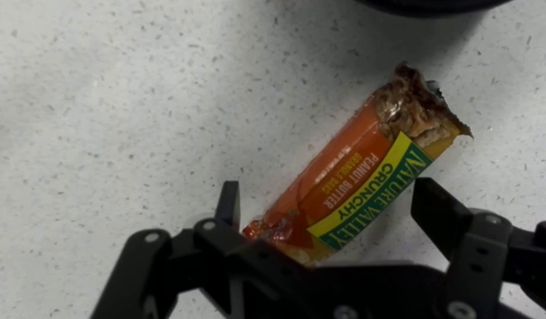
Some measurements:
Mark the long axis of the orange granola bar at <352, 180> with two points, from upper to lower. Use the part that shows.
<443, 87> and <270, 264>
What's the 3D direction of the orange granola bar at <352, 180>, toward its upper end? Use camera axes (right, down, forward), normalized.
(0.65, -0.73, -0.19)
